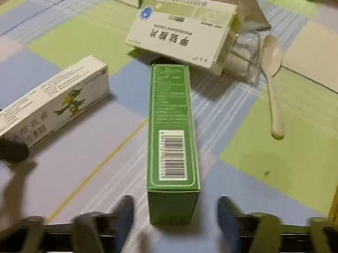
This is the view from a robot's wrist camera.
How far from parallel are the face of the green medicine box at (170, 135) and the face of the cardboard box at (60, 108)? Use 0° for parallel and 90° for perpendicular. 86°
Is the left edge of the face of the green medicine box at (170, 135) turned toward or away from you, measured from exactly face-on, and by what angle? 1° toward
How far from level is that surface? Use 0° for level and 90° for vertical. 2°
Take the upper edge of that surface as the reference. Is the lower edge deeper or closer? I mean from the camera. closer
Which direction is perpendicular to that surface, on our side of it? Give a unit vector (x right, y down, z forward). x=0.01, y=-0.64, z=-0.77
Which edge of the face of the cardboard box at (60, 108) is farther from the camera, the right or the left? right
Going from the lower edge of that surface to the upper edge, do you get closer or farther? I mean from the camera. closer
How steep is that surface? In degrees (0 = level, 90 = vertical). 88°
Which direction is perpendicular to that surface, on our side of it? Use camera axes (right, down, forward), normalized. x=0.74, y=0.56, z=-0.37
